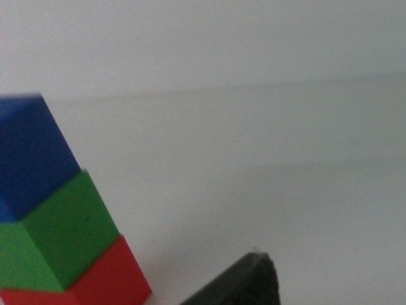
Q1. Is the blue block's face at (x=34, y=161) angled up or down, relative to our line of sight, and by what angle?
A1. 2° down.

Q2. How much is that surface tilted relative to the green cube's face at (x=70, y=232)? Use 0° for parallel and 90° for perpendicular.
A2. 1°.

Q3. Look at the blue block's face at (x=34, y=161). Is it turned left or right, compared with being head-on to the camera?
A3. Right.

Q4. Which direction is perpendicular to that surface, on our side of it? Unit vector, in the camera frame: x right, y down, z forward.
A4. [0.79, 0.02, -0.61]

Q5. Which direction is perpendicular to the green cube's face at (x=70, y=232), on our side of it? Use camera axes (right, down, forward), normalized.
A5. [0.79, 0.00, -0.61]

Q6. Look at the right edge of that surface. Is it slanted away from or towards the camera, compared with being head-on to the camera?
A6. Away from the camera.

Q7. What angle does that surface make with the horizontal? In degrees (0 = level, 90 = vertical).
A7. 86°.

